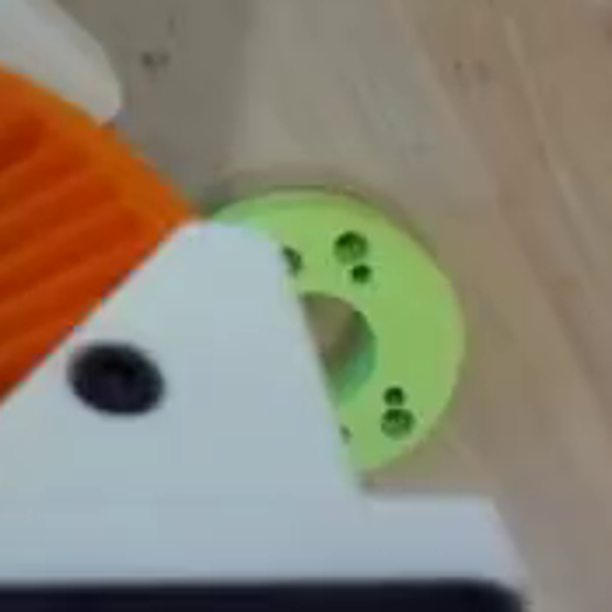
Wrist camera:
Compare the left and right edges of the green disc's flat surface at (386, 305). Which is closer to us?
left
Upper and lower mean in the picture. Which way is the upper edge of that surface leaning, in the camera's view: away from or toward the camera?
toward
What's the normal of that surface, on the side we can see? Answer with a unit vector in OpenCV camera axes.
x=0.24, y=0.37, z=-0.90
